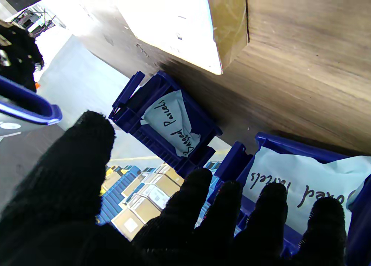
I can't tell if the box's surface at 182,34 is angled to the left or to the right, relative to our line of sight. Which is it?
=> Left
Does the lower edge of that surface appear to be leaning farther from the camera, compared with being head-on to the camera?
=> Yep
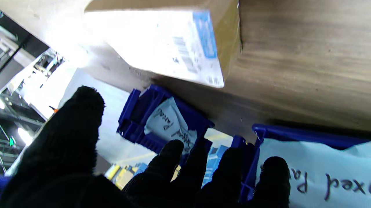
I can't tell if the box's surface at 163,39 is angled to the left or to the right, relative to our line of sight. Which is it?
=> Left
